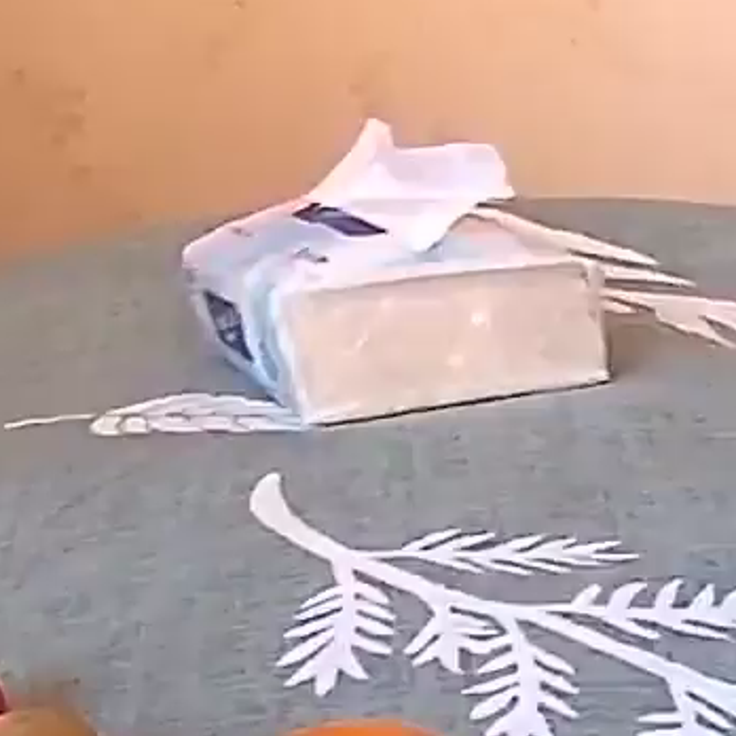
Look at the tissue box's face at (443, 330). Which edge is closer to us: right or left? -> the left edge
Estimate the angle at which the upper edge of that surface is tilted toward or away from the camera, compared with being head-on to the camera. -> toward the camera by 8 degrees
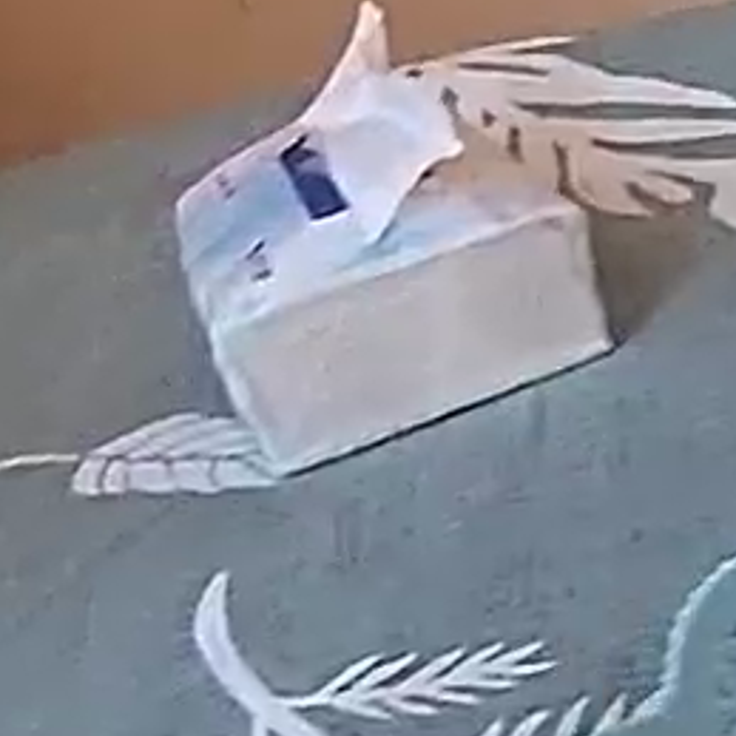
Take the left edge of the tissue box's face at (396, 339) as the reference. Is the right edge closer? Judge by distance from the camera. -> no
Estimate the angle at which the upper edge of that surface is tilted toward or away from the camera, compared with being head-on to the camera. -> toward the camera by 16 degrees
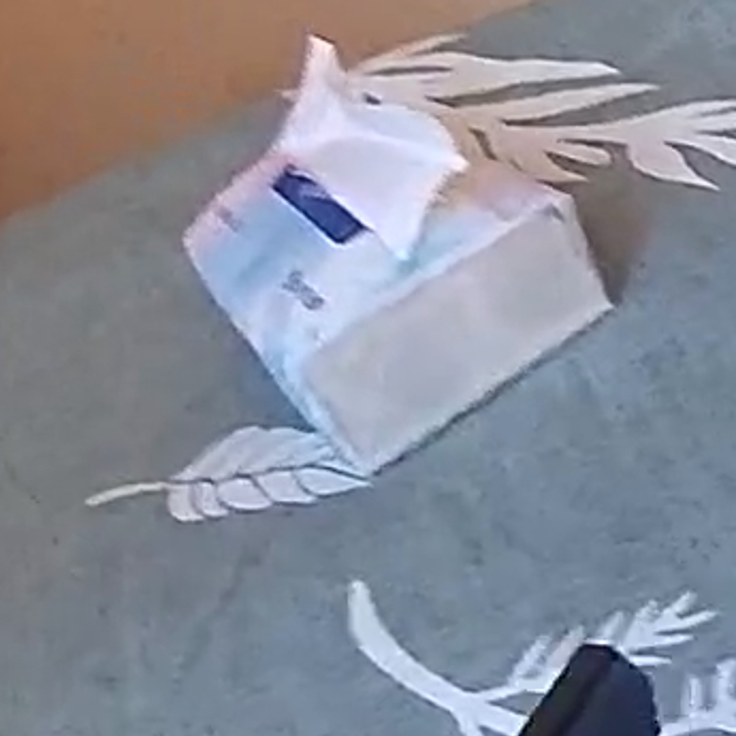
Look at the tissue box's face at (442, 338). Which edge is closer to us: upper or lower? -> the upper edge
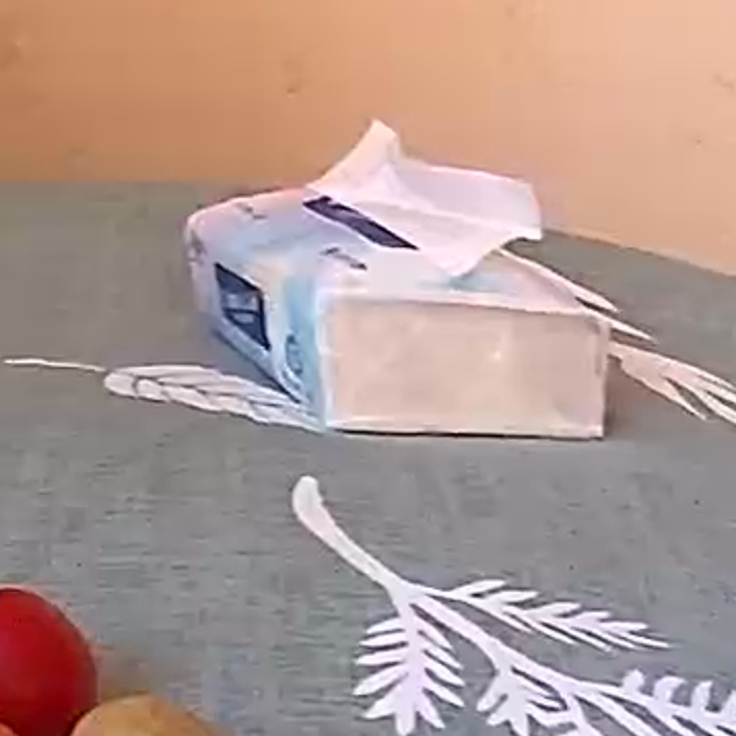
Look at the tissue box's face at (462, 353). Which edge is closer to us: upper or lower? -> the upper edge
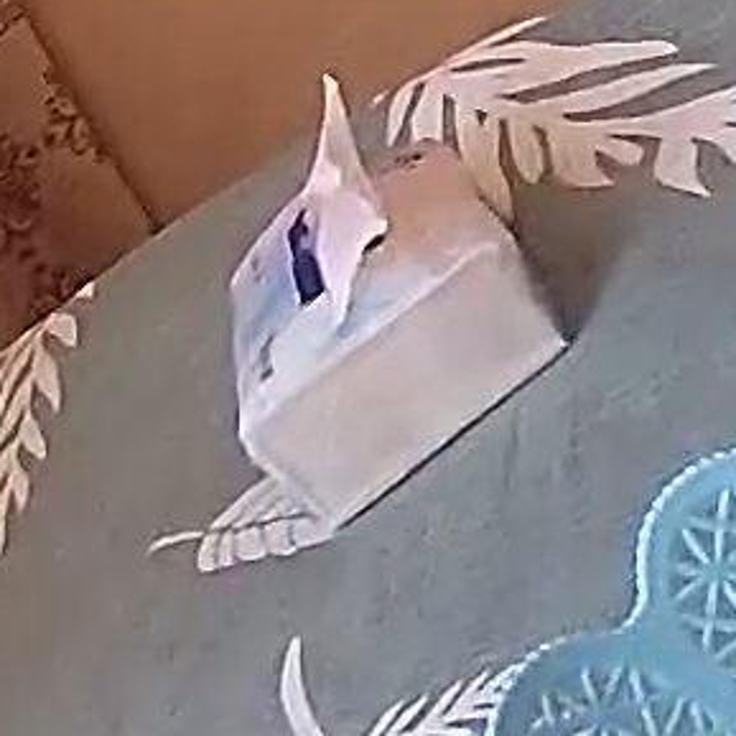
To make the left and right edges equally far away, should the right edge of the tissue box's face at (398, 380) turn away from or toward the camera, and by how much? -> turn it toward the camera by 4 degrees
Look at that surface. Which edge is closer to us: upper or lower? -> the upper edge
